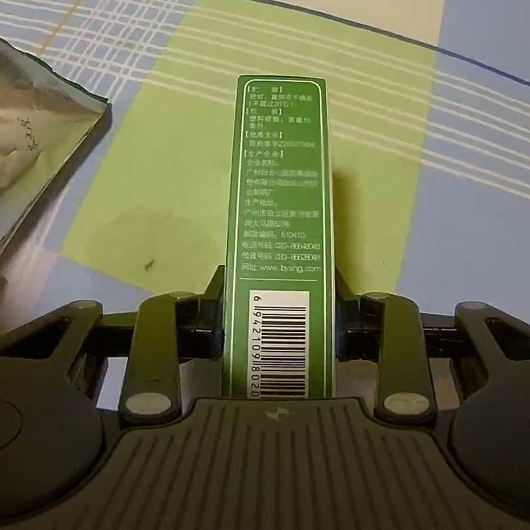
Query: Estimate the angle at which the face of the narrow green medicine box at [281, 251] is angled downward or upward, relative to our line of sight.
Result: 15° upward.
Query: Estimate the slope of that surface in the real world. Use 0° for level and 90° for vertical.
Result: 3°.
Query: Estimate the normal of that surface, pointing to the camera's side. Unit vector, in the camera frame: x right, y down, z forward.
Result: [-0.02, -0.22, -0.97]
